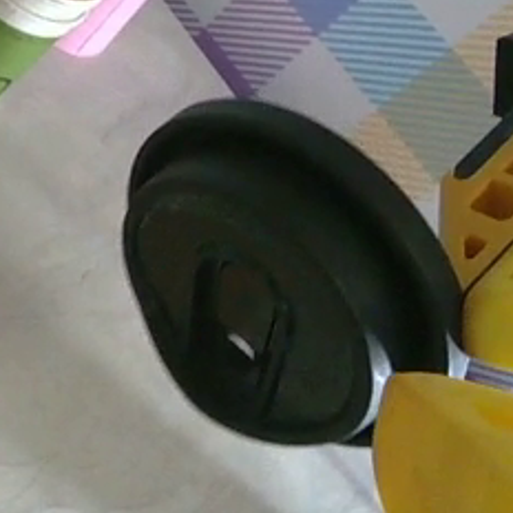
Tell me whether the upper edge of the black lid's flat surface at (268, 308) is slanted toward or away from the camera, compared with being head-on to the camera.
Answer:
toward
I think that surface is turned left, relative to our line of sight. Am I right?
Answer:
yes
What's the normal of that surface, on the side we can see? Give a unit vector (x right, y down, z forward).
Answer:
x=-0.57, y=0.47, z=-0.67
